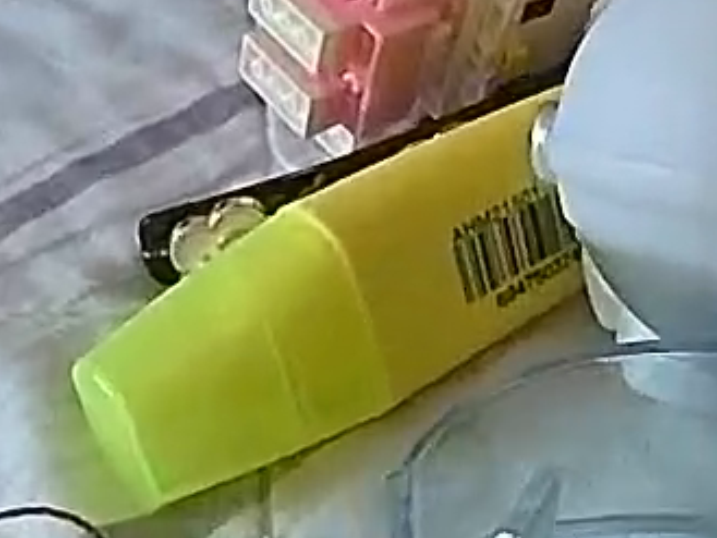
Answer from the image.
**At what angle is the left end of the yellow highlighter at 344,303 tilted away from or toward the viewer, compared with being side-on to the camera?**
Toward by 22 degrees.

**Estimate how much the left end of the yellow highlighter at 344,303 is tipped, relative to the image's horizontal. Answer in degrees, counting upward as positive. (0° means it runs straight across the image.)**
-31

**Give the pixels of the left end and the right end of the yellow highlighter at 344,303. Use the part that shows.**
104,454 and 587,159

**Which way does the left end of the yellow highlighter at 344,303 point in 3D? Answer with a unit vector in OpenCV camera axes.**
[-0.79, 0.48, -0.38]

